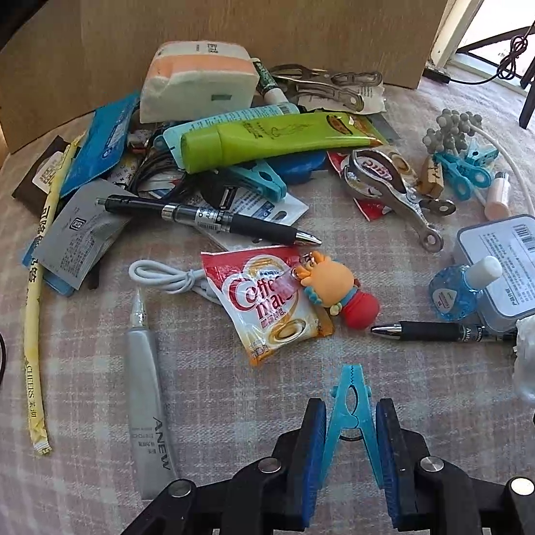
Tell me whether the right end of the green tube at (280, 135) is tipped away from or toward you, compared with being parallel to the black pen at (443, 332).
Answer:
Away.
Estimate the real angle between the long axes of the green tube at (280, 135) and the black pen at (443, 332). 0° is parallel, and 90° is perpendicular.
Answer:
39°.
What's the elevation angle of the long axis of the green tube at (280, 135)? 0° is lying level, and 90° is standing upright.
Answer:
14°.
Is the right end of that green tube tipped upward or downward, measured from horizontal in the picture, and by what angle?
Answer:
Up by 8°.
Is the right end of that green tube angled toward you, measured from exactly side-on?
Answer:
No.
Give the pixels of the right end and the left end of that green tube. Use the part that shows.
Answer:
(381, 129) and (181, 156)
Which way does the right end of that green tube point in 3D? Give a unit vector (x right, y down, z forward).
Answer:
(0.84, -0.36, 0.41)
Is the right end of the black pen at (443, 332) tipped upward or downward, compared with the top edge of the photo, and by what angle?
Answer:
Down by 2°.
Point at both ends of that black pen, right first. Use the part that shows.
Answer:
(514, 335) and (370, 329)
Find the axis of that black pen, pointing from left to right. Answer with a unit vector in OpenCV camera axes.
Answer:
(0.99, 0.04, -0.11)
